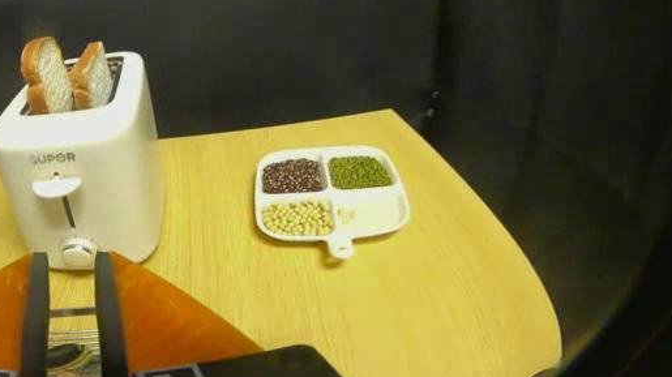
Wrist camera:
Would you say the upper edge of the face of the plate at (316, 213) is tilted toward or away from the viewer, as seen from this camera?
away from the viewer
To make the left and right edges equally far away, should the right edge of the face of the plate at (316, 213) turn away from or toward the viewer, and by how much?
turn it toward the viewer by 5 degrees
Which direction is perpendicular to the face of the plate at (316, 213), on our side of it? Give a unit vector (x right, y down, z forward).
(0.07, -0.74, -0.67)
